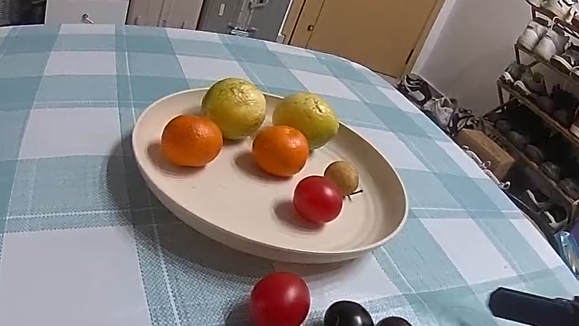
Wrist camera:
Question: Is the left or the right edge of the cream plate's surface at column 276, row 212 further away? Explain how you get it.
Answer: Normal (right, down, forward): (0.30, -0.81, -0.51)
Result: The right edge

